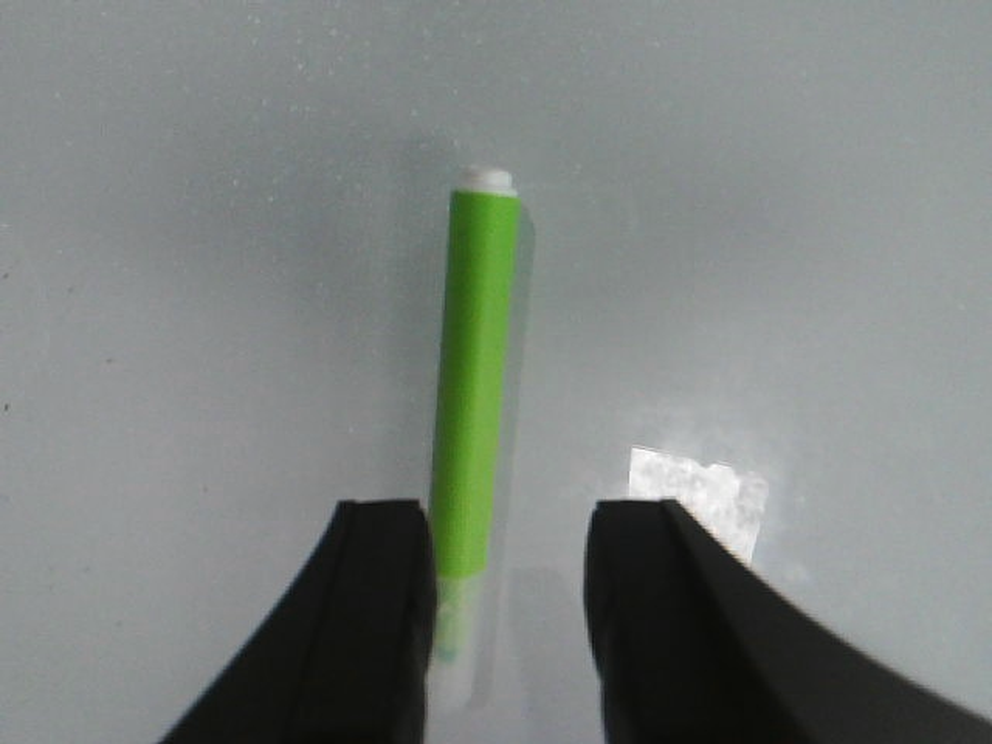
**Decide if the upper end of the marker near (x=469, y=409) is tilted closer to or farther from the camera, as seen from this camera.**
Closer to the camera.

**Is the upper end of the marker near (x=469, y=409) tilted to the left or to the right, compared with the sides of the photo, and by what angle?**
4 deg to the right.

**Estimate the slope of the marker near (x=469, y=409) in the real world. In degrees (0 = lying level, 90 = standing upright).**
4 deg.

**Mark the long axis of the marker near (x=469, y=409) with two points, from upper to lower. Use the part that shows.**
(x=484, y=168) and (x=453, y=663)

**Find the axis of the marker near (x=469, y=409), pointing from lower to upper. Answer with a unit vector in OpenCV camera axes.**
[0.07, -0.96, -0.25]

